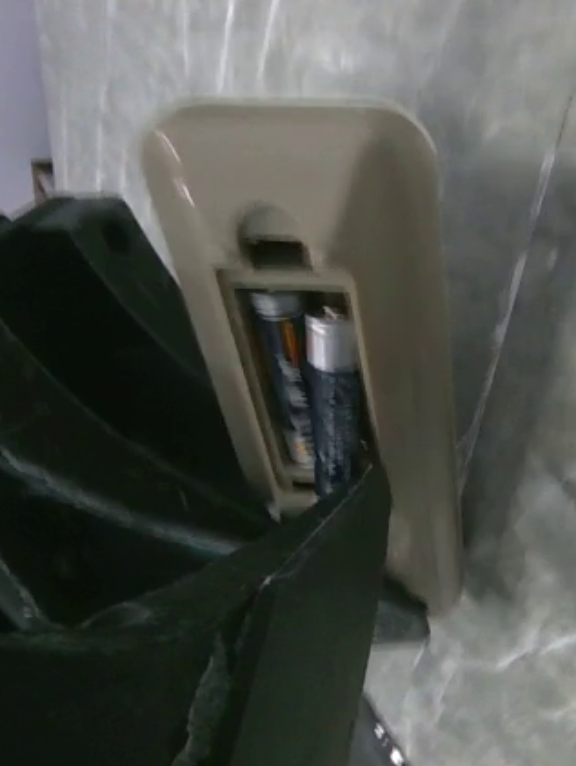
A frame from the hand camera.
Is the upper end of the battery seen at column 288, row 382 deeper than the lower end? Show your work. Ends: upper column 273, row 290; lower column 303, row 473
Axis, lower to upper (right, down, forward): [-0.12, -0.79, -0.60]
Result: nope
